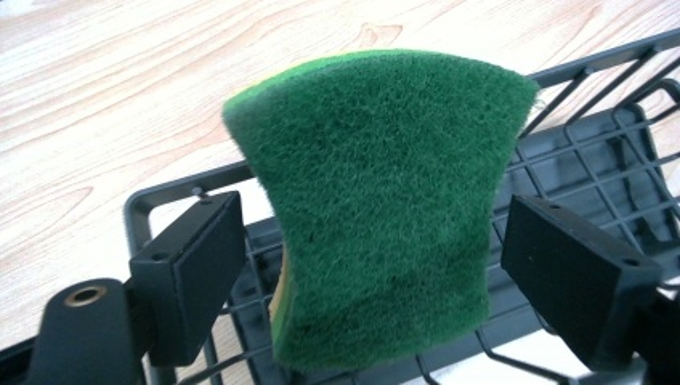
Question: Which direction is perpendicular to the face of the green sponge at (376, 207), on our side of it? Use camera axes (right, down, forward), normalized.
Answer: (0.17, 0.35, -0.92)

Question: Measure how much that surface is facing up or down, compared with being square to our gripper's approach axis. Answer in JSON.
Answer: {"direction": "down", "degrees": 4}

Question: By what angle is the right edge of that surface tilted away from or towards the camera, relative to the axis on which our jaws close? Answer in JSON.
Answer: {"direction": "away", "degrees": 10}

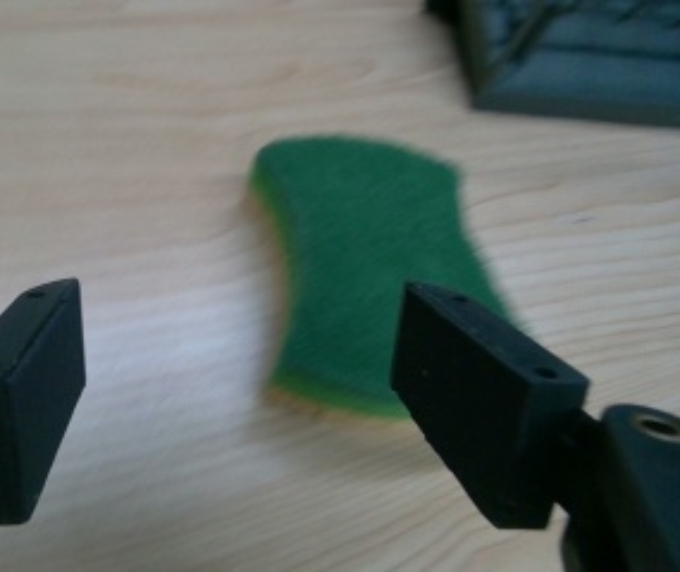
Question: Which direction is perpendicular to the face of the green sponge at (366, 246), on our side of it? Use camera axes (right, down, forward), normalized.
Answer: (0.32, -0.53, -0.78)

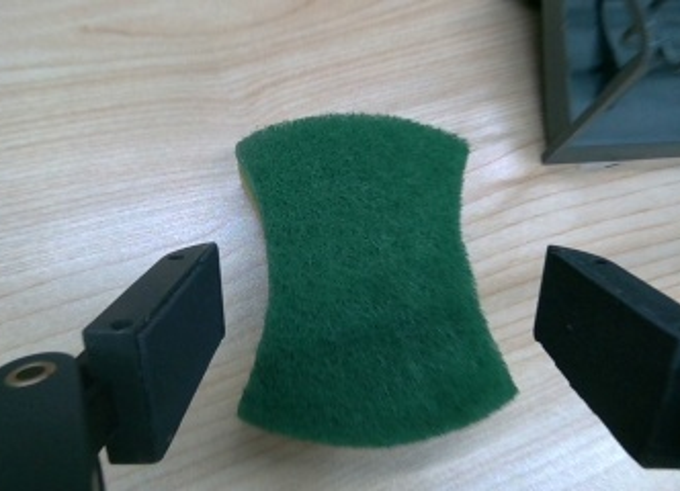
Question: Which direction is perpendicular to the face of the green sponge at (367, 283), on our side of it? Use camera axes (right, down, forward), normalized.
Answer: (0.07, -0.30, -0.95)

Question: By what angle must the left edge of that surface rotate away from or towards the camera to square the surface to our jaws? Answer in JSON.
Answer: {"turn": "away", "degrees": 4}

